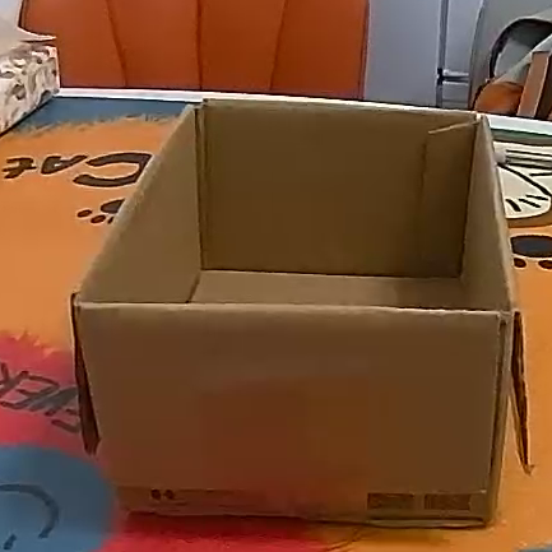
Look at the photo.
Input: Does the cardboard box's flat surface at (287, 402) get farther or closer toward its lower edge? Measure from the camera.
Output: Farther.
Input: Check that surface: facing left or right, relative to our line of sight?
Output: Left.
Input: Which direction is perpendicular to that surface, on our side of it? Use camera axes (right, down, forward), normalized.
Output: x=-0.14, y=0.46, z=-0.88
